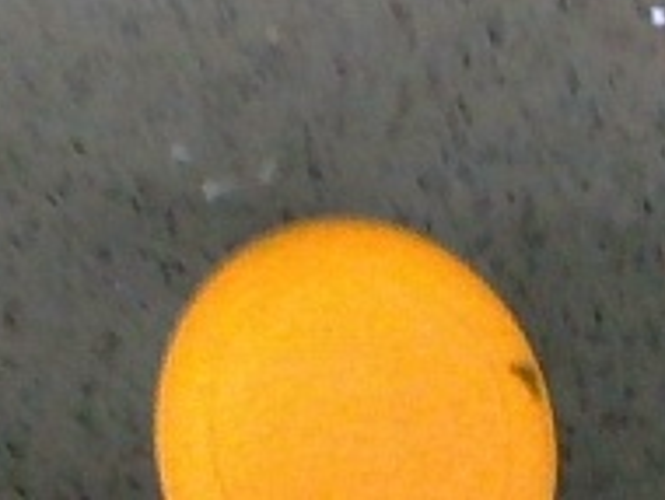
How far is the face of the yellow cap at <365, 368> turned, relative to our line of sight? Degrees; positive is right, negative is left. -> 8
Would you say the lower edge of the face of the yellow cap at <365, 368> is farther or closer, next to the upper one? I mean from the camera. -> Closer.
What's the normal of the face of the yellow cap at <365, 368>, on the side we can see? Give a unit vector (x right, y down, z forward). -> (0.11, -0.24, -0.96)
